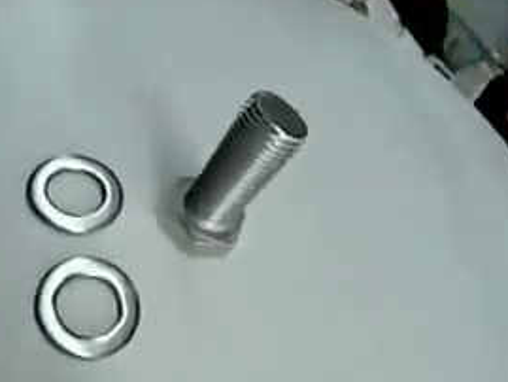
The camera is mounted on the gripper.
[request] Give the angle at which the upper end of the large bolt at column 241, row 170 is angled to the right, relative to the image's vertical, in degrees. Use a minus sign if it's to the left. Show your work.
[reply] Ends: upper column 285, row 100; lower column 195, row 240
Result: 33
